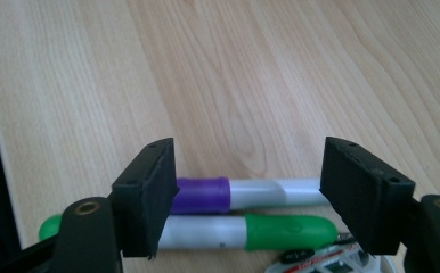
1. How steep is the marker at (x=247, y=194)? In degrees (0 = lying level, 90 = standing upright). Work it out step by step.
Ends: right (x=327, y=192); left (x=171, y=197)
Axis, left to right (right, down, forward): (0.99, 0.01, 0.15)
Up: (0.13, -0.27, -0.95)
Result: 1 deg
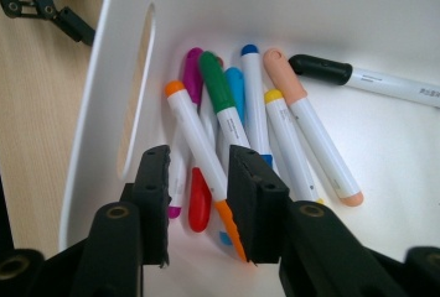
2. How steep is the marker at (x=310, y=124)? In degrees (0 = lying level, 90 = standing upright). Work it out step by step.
Ends: lower (x=356, y=205); upper (x=268, y=50)
Axis, upper to lower (right, down, forward): (0.46, 0.89, -0.02)
Up: (0.13, -0.10, -0.99)
Result: 1 deg
